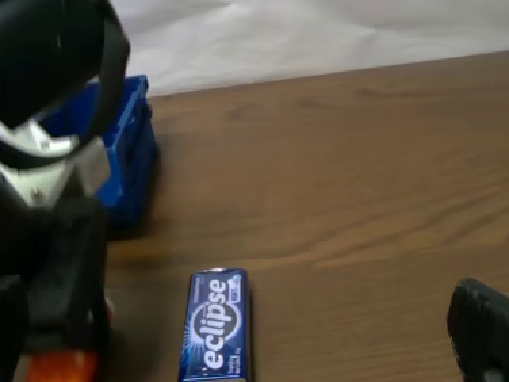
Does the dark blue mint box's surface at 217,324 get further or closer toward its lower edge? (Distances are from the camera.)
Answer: closer
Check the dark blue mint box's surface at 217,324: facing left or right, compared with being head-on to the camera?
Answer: left
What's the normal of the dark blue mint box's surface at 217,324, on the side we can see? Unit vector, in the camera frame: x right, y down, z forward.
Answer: [-0.09, -0.76, -0.64]
